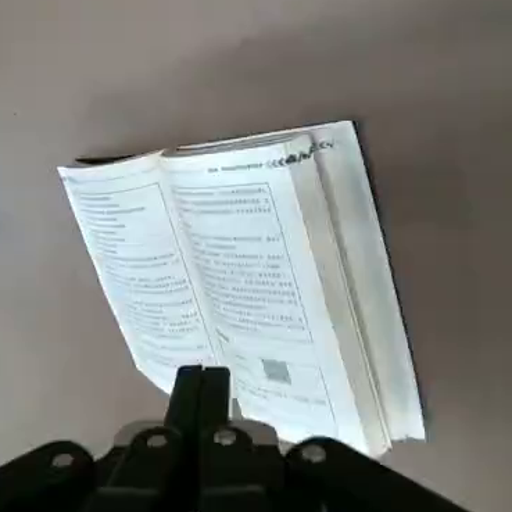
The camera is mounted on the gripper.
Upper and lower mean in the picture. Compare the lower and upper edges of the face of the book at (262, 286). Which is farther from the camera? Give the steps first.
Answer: Normal (right, down, forward): x=-0.63, y=0.44, z=-0.64
Result: the lower edge
